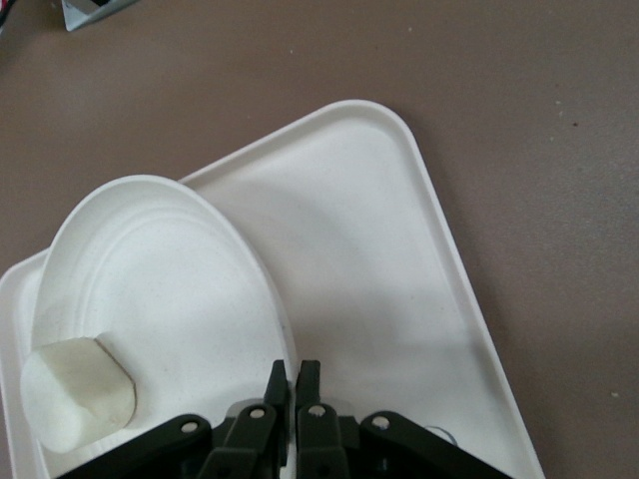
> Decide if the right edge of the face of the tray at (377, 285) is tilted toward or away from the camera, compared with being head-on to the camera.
toward
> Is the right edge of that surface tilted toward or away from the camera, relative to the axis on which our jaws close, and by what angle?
21° toward
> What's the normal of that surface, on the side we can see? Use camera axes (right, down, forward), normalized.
(-0.35, -0.07, -0.93)
